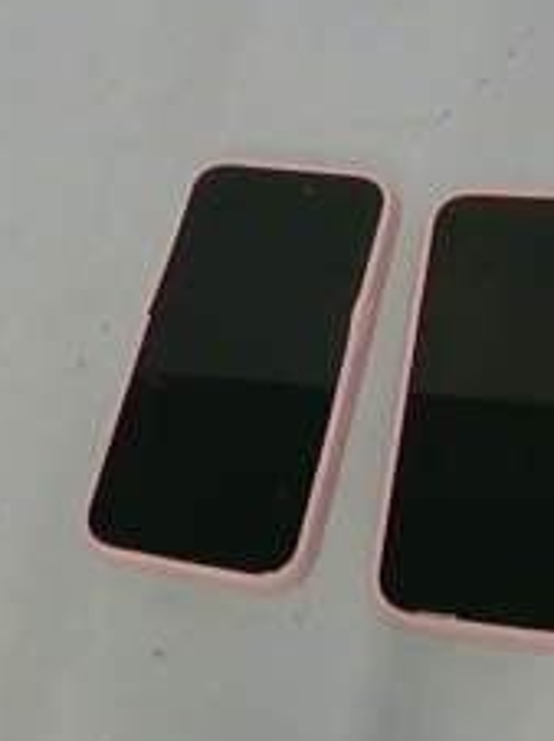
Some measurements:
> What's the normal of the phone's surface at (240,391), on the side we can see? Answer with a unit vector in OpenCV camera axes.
(-0.22, -0.43, -0.88)
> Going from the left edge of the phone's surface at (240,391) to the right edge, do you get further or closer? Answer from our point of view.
closer
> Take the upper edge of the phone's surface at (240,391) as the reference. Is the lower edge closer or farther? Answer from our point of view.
closer
